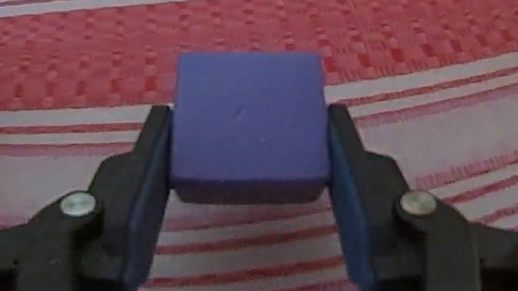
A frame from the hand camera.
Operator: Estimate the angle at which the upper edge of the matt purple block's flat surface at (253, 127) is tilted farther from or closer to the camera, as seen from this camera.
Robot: 25 degrees farther
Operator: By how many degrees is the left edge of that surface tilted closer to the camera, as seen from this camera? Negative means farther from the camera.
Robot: 0
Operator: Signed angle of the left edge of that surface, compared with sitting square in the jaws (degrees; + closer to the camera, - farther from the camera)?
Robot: -1
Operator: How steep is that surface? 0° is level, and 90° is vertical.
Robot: 5 degrees
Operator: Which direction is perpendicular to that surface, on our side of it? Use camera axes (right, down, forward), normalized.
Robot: [0.01, -0.38, -0.92]
